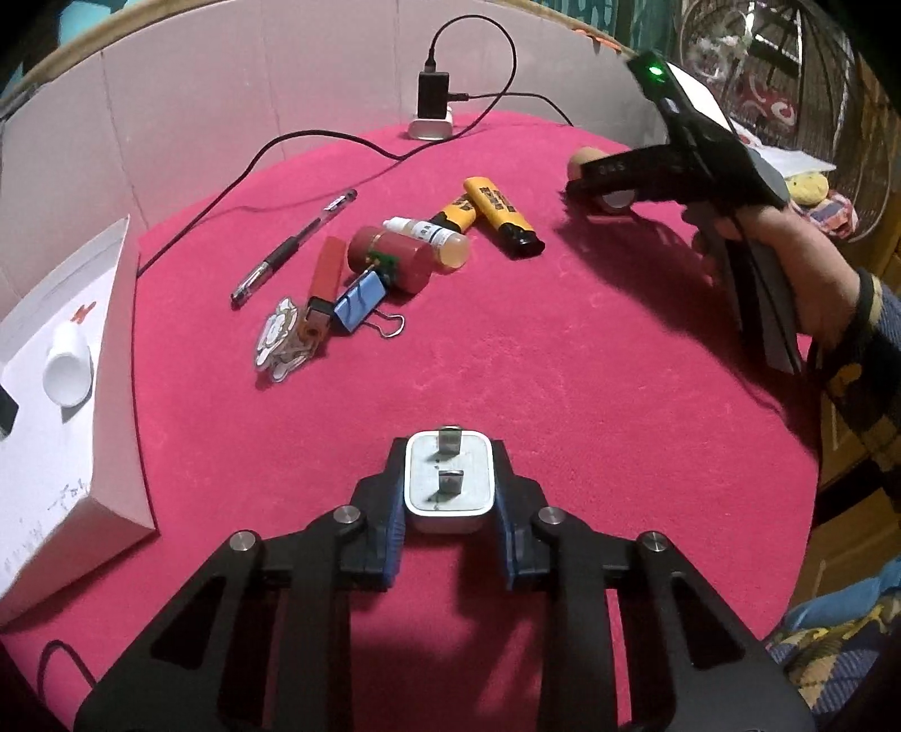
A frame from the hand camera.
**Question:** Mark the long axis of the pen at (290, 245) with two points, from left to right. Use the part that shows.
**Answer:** (230, 305) and (356, 191)

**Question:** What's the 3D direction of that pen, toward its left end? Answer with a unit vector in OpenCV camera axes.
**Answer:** [-0.30, 0.74, -0.60]

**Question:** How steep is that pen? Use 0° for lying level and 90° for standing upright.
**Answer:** 1 degree.

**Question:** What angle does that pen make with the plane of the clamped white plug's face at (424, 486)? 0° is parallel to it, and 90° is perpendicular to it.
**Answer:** 2 degrees.

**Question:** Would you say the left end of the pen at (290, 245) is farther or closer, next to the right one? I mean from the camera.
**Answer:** Closer.

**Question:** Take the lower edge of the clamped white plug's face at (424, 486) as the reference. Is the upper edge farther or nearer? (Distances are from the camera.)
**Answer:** Farther.

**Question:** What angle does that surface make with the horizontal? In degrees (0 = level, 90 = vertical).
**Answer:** 3 degrees.

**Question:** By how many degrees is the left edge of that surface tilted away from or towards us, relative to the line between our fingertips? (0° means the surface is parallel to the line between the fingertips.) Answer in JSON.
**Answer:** {"direction": "none", "degrees": 0}

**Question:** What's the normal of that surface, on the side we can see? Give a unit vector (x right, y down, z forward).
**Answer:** [0.02, -0.66, -0.76]

